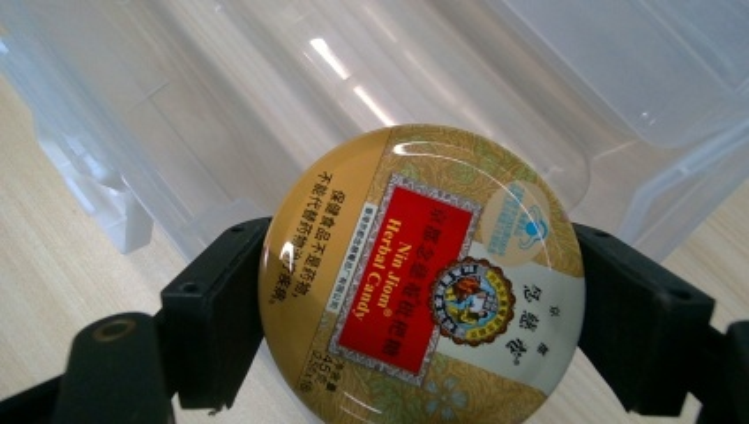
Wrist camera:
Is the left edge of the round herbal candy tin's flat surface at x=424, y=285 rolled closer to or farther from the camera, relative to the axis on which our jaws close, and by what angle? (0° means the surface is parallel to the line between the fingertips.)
farther by 1°
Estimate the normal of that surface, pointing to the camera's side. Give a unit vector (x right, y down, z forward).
x=-0.01, y=-0.13, z=-0.99
